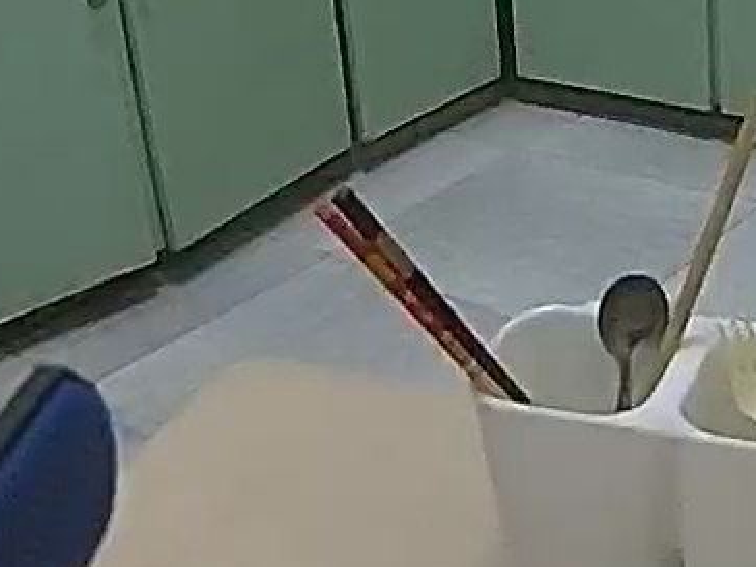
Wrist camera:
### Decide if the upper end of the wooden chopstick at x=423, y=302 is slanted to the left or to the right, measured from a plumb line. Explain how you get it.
Ends: upper x=329, y=195; lower x=519, y=407
Axis, lower to upper (right, down, forward): (-0.59, -0.65, -0.47)
Up: (-0.12, -0.88, -0.47)
Result: Left

